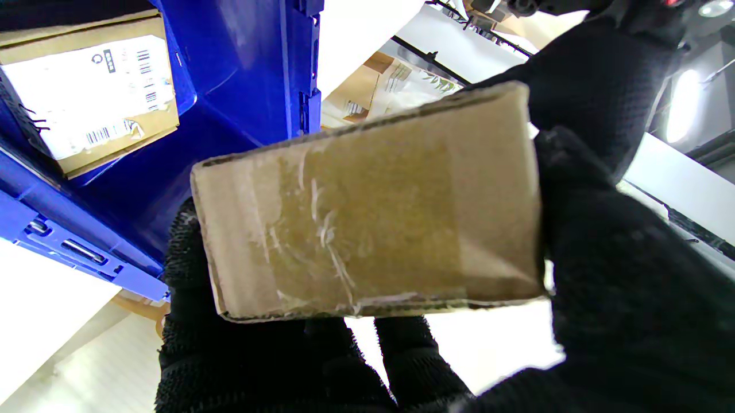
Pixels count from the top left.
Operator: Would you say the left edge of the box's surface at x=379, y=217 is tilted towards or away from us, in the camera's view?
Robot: Away
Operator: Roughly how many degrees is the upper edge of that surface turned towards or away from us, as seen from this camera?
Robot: 10° towards
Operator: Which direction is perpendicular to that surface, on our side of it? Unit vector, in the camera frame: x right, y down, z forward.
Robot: [-0.27, 0.13, -0.95]
